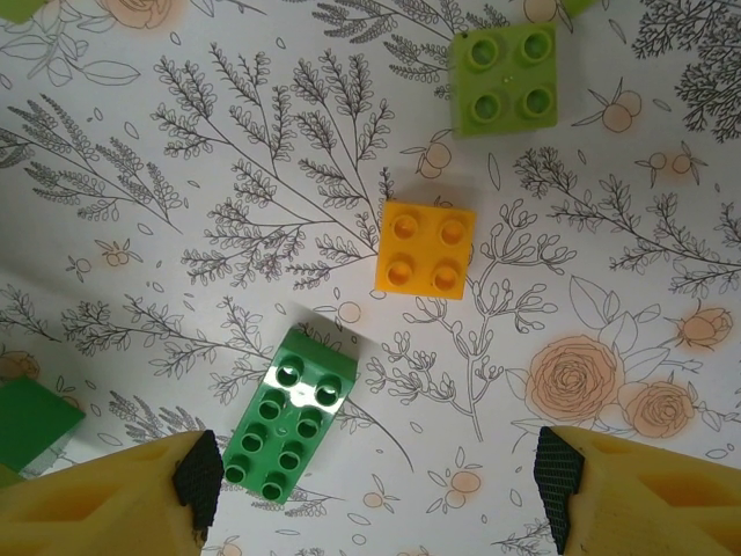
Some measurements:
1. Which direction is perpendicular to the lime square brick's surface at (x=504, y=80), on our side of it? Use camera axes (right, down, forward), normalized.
(-0.06, 0.25, -0.97)
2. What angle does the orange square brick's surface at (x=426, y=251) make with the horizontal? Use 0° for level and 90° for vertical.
2°.
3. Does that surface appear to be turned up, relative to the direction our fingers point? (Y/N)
Y
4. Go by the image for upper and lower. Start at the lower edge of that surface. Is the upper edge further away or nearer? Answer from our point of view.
Nearer.
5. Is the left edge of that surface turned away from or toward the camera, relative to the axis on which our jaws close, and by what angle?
3° away from the camera.
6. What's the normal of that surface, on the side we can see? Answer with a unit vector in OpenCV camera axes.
(-0.05, 0.21, -0.98)
